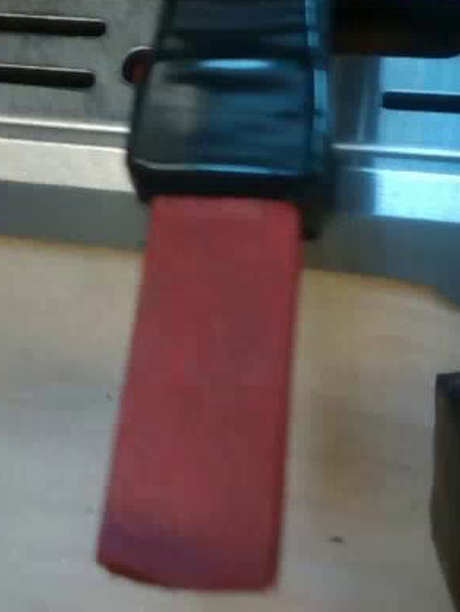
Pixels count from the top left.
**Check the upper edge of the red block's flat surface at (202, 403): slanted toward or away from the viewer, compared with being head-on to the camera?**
Away

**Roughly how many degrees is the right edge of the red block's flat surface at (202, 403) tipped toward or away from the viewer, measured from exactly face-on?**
9 degrees toward

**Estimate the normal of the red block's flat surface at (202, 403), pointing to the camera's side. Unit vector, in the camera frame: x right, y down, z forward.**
x=-0.13, y=-0.25, z=-0.96

